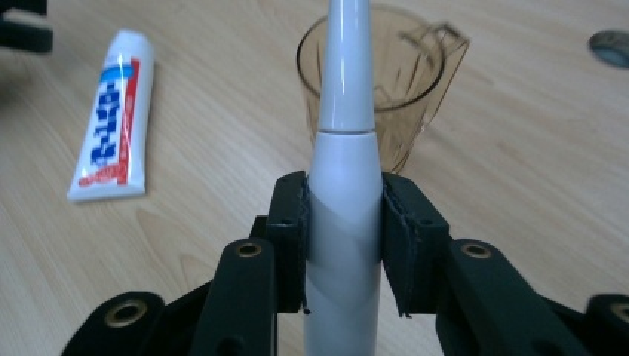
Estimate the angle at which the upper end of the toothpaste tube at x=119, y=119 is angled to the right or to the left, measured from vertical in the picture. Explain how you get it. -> Ends: upper x=134, y=31; lower x=104, y=204
Result: 10 deg right.
